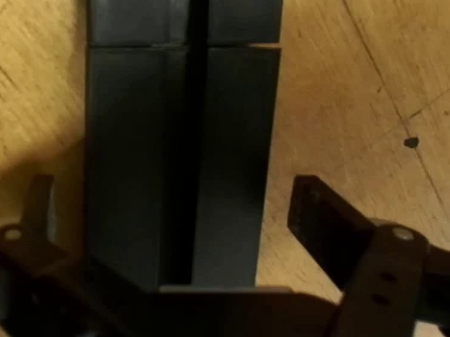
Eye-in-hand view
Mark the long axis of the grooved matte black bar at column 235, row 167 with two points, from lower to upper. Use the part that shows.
column 221, row 291 and column 249, row 47
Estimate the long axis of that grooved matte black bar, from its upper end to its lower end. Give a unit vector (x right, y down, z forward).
x=-0.11, y=0.95, z=0.28
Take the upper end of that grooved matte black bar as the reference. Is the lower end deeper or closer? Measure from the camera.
Deeper
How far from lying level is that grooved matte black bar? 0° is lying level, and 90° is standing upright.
0°
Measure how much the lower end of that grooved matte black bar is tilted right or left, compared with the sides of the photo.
7° left
